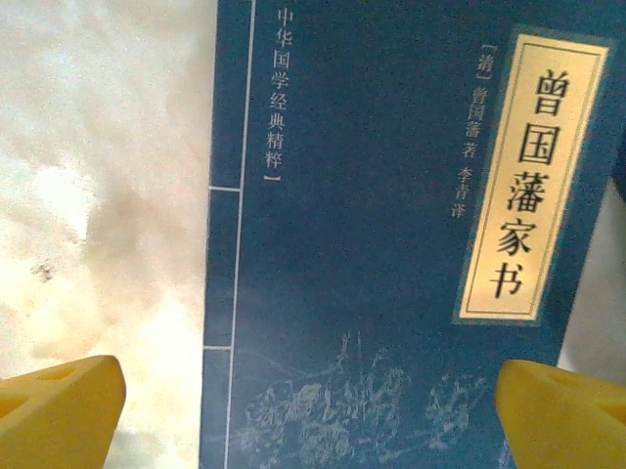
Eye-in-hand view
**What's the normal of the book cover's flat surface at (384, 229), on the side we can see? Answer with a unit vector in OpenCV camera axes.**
(0.20, 0.24, -0.95)

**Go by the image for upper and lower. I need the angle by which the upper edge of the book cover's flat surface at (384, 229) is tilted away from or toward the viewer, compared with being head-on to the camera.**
14° toward

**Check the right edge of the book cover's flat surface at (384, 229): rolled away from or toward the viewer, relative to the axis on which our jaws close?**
away

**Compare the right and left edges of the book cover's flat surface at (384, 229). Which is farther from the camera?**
right

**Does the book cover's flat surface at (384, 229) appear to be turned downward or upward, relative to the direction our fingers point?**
up

